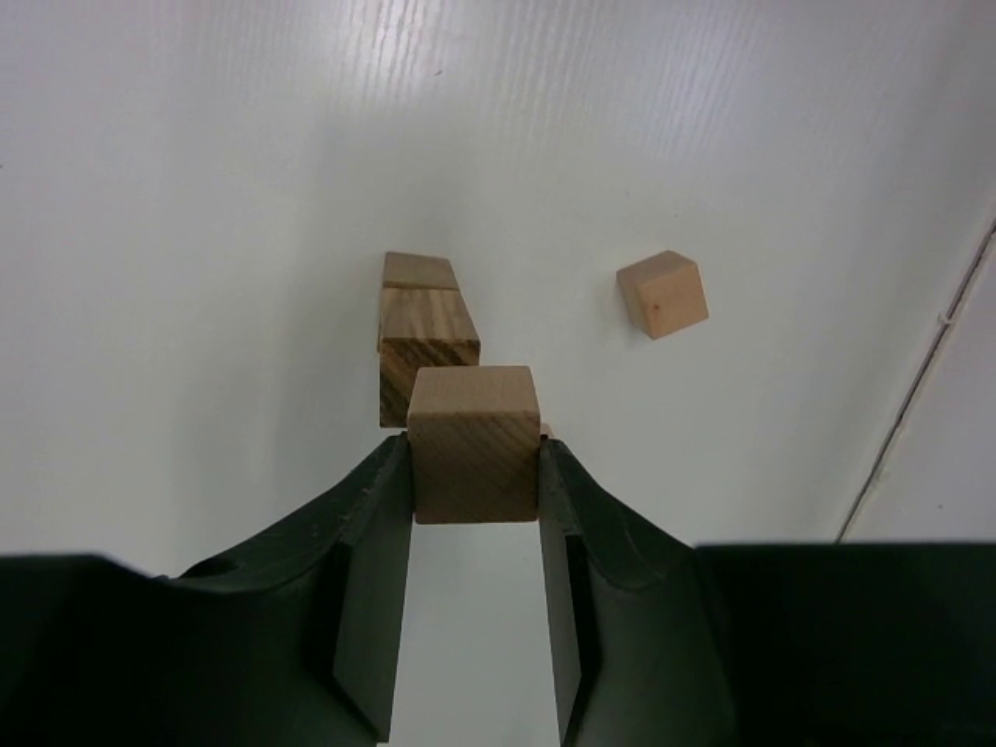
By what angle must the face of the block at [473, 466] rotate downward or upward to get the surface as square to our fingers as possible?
Turn it downward by 31°
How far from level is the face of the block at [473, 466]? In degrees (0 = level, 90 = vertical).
8°
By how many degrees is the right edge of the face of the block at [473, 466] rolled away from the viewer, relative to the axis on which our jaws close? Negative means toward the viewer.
2
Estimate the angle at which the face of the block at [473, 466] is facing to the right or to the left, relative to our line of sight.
0°
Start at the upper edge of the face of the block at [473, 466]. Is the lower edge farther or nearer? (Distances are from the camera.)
Farther
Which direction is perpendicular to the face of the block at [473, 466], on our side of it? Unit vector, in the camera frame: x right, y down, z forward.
x=0.03, y=0.33, z=-0.94
